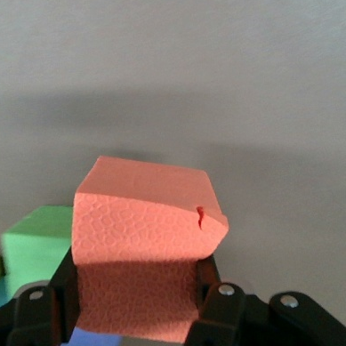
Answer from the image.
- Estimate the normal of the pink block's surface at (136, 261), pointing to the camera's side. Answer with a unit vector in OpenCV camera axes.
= [0.03, 0.29, -0.96]
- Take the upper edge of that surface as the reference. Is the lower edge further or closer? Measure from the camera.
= Further.
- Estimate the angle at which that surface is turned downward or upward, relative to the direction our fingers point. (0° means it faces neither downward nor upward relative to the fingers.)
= Downward by 4°.
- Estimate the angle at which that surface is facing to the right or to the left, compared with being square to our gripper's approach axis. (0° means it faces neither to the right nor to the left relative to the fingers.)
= To the left by 1°.
